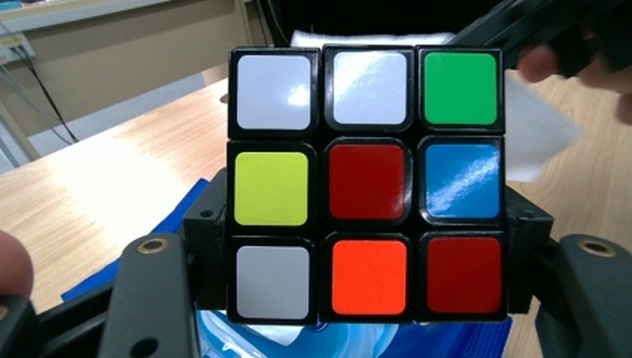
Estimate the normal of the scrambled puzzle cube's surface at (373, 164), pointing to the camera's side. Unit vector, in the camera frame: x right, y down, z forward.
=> x=-0.05, y=0.03, z=-1.00
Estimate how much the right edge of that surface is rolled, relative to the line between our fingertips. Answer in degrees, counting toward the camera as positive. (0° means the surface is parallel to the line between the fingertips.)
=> 3
